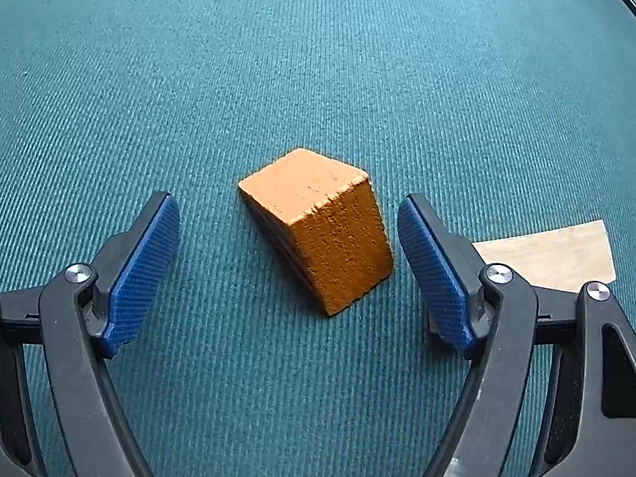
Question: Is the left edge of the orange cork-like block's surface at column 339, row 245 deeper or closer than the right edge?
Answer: closer

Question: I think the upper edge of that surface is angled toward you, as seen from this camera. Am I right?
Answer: yes

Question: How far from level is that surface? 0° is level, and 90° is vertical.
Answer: 46 degrees

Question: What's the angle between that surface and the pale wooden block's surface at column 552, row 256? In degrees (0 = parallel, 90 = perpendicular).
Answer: 44 degrees

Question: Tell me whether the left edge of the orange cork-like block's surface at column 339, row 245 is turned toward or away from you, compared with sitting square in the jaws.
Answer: toward

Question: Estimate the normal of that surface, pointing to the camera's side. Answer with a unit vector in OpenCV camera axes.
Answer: [0.48, 0.39, -0.78]

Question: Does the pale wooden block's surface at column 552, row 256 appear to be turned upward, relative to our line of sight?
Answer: yes

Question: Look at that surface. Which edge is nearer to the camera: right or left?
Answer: left

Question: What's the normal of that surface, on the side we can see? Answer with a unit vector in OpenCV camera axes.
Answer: [0.15, -0.26, -0.95]

